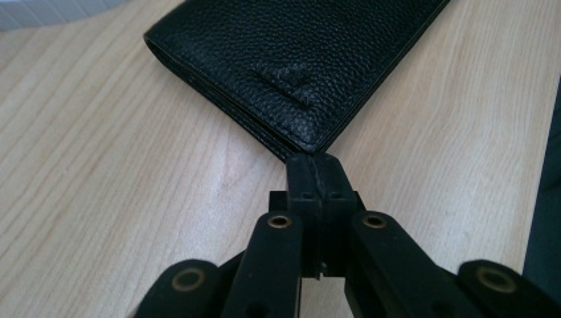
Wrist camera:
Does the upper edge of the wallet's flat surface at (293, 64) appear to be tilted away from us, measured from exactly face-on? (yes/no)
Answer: yes
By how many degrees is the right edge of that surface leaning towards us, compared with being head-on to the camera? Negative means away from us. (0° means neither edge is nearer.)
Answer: -7
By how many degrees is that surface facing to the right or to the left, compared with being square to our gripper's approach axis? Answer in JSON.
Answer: {"direction": "right", "degrees": 4}
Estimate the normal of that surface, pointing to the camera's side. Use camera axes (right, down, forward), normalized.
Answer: x=0.05, y=-0.30, z=-0.95
